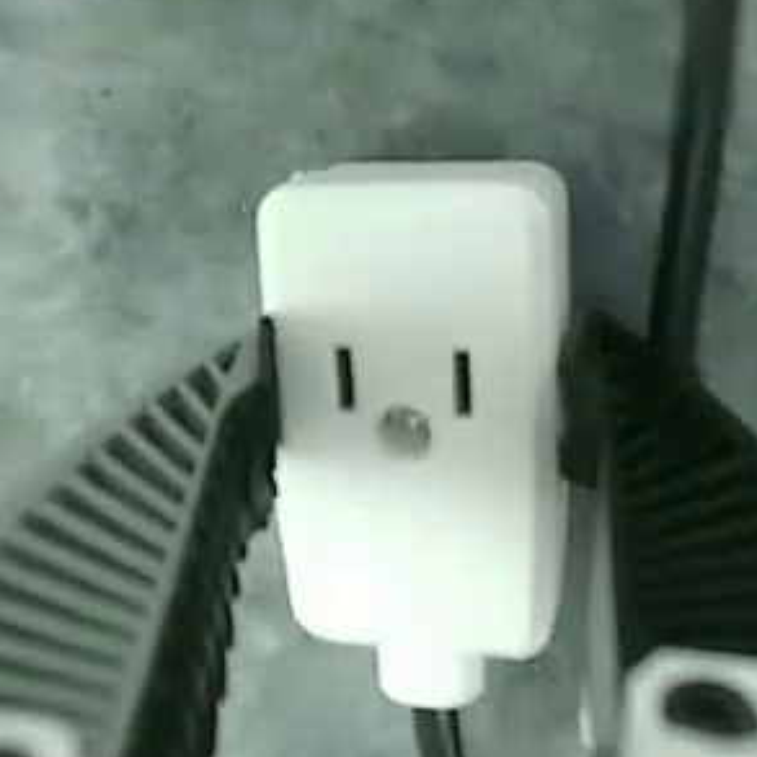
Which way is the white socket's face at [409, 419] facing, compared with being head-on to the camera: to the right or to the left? to the left
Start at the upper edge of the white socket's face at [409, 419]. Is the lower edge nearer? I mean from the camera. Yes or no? no
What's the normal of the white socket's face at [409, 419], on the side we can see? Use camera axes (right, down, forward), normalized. x=-0.22, y=0.35, z=-0.91
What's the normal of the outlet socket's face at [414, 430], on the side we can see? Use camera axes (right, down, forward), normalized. x=-0.22, y=0.35, z=-0.91
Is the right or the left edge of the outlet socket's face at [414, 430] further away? the left edge
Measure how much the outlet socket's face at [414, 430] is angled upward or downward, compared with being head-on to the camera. 23° downward
